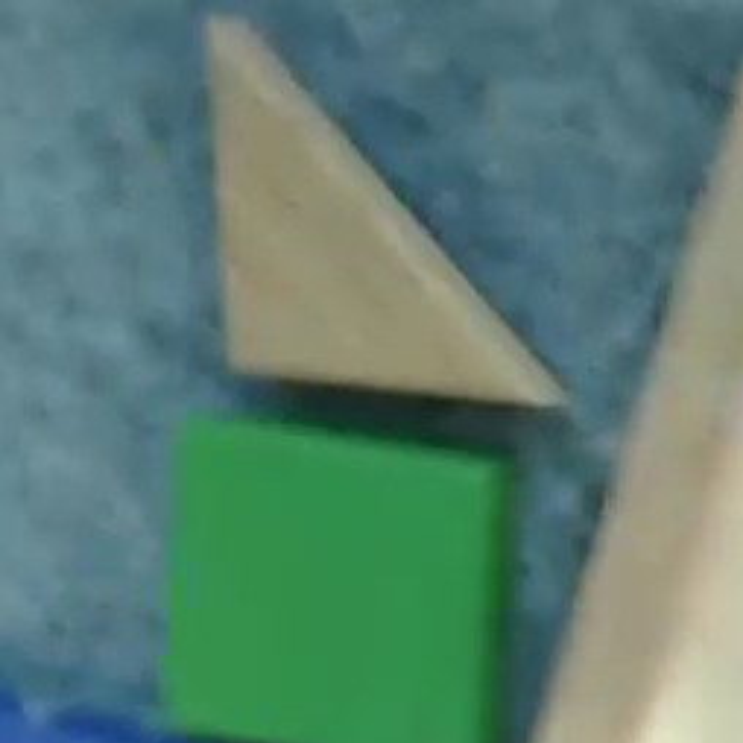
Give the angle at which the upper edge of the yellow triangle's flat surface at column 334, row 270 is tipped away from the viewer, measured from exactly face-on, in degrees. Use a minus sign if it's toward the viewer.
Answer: 4
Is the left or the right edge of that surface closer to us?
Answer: The right edge
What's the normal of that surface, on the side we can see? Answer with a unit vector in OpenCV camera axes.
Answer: x=-0.45, y=0.00, z=-0.89
